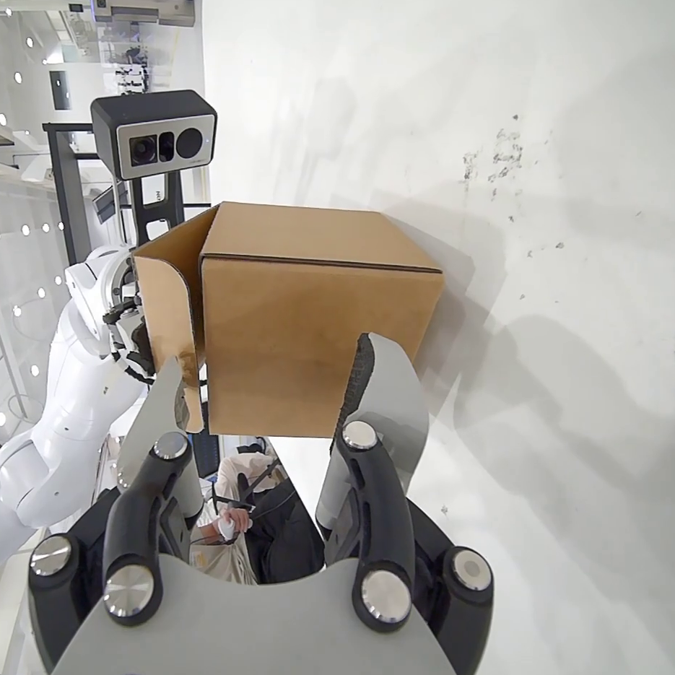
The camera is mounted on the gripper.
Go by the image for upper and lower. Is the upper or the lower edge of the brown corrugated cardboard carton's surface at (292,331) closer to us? upper
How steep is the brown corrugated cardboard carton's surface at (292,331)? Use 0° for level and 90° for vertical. 72°
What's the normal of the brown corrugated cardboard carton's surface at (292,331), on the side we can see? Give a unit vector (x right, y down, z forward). [0.15, 0.50, -0.85]
